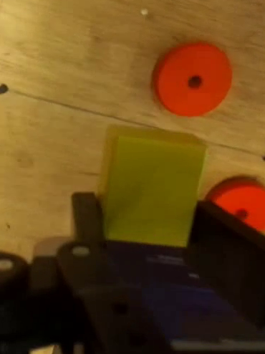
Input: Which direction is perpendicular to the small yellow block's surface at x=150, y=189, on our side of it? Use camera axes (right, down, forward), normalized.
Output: (0.16, 0.31, -0.94)
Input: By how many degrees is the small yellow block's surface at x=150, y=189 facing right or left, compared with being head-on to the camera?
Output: right by 11°
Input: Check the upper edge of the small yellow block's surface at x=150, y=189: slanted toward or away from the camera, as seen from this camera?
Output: toward
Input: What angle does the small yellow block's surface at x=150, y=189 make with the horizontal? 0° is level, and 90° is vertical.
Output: 11°
